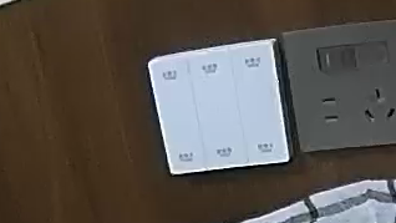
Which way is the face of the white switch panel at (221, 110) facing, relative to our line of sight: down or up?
down
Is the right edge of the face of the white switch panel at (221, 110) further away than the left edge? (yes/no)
no
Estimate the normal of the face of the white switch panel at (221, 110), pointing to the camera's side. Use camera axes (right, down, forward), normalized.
(-0.32, 0.26, -0.91)
